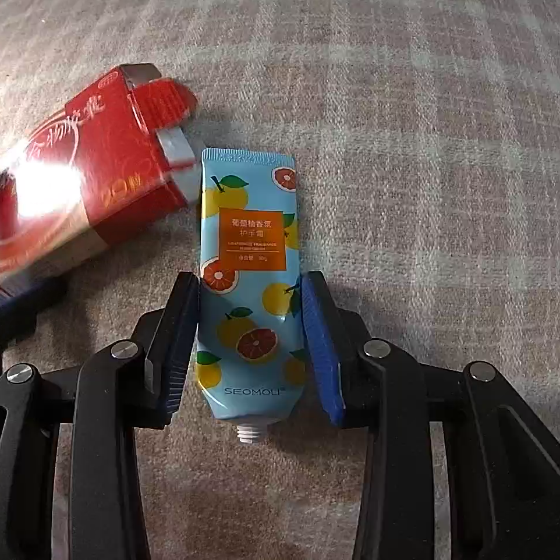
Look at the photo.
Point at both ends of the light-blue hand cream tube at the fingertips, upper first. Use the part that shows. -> (253, 147) and (249, 442)
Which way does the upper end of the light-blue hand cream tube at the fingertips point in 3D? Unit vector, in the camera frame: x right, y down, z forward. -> x=-0.01, y=-0.98, z=0.18
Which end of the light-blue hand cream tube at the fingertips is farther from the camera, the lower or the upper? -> the upper end
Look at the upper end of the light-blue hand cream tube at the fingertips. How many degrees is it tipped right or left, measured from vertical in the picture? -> right by 1 degree
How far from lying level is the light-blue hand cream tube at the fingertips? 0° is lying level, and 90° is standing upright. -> 3 degrees
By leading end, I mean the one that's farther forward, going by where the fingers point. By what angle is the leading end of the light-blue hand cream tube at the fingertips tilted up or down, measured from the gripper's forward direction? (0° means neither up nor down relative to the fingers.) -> up by 51 degrees
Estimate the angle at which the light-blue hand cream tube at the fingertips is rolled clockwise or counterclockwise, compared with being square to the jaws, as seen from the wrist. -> clockwise by 1 degree
